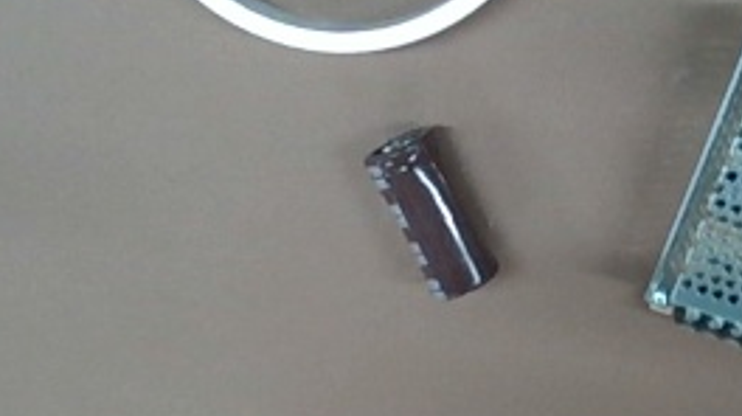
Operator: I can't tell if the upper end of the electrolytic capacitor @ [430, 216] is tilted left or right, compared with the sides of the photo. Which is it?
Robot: Left.
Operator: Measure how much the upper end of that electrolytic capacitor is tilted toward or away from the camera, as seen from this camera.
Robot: 10 degrees toward.
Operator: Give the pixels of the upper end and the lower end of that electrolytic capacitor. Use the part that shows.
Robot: [388, 139] and [471, 291]
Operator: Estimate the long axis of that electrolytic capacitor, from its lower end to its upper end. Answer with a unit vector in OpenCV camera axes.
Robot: (-0.48, -0.87, -0.14)
